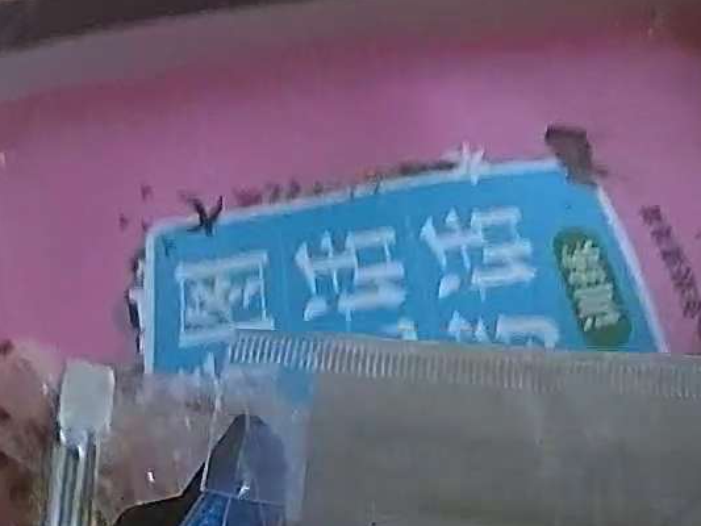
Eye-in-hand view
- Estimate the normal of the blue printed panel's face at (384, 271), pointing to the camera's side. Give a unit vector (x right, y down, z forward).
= x=-0.09, y=-0.59, z=-0.80
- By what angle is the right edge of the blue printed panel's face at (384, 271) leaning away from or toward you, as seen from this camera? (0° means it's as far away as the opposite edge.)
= 4 deg toward me
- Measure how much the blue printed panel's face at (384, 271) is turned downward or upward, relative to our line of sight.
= 35 deg upward
